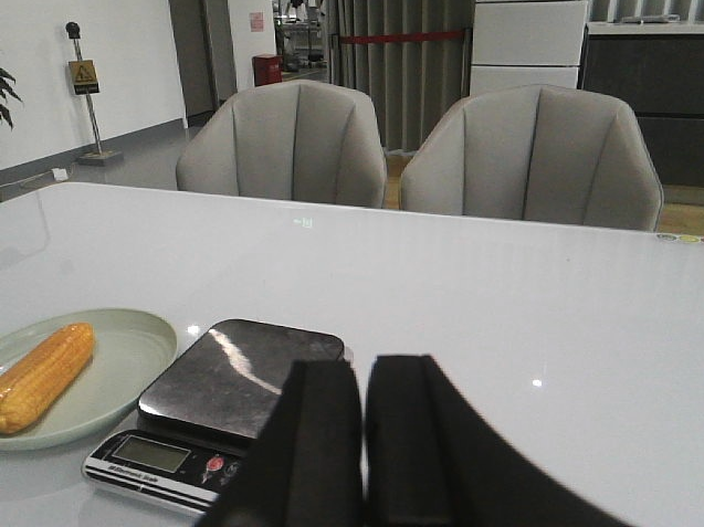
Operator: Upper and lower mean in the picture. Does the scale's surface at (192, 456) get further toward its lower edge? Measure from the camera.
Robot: No.
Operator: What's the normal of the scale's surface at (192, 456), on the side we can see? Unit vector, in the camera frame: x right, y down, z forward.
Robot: [-0.05, -0.85, -0.52]
